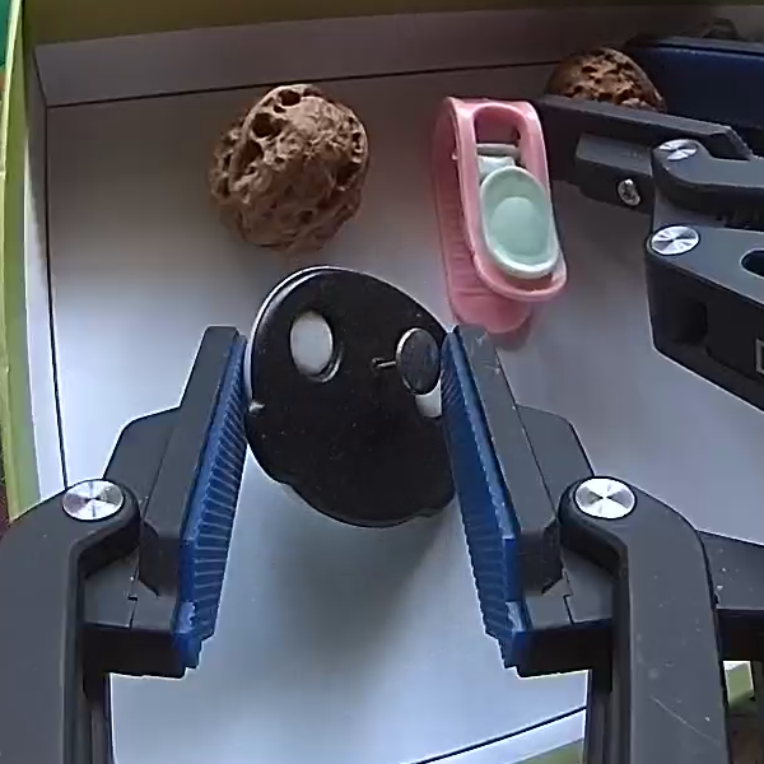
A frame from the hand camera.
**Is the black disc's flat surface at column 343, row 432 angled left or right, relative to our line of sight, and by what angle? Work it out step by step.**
Normal (right, down, forward): x=0.38, y=0.10, z=-0.92
Result: 20° right

